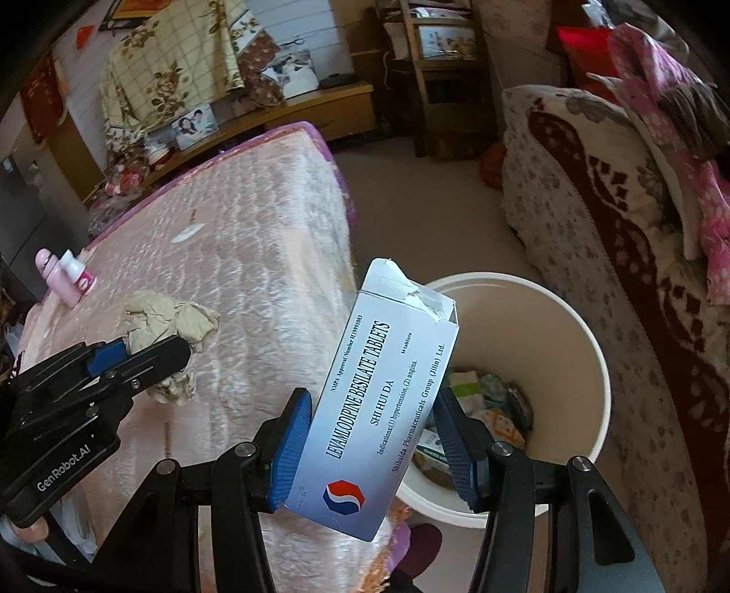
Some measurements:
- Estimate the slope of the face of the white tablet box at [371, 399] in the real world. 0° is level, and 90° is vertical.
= 25°
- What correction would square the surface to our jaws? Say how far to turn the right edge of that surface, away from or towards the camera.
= turn it 2° away from the camera
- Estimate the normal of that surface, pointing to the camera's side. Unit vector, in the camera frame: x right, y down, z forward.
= (-0.05, -0.26, -0.96)
